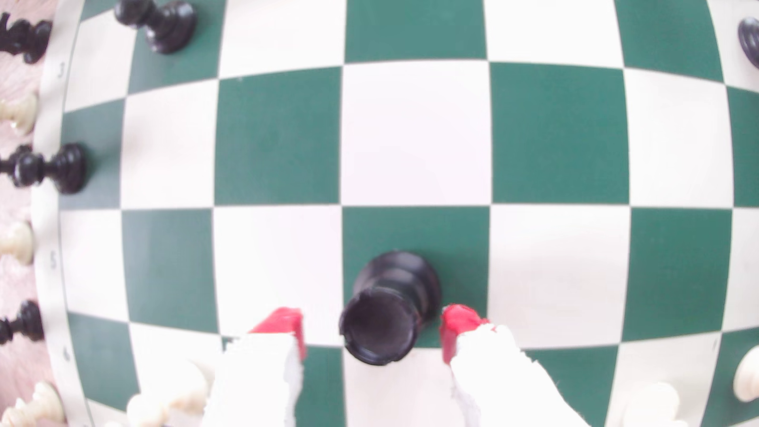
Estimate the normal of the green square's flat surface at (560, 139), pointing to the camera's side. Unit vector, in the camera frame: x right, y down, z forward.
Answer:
x=-0.17, y=0.04, z=-0.99
